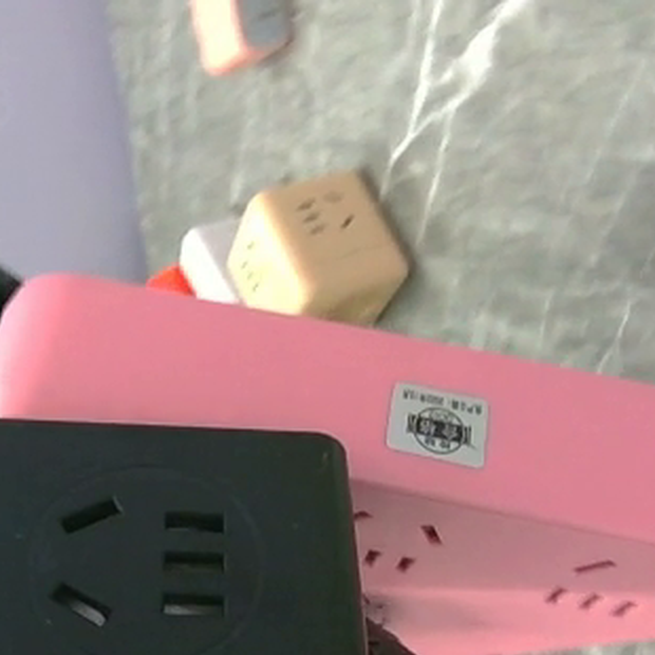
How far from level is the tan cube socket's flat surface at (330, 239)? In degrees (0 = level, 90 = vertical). 89 deg
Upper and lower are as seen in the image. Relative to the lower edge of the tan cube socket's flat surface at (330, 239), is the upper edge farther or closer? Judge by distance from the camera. Farther
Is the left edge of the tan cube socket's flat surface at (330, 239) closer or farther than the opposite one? Closer
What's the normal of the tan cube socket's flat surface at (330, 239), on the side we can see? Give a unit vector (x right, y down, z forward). (0.33, -0.41, -0.85)
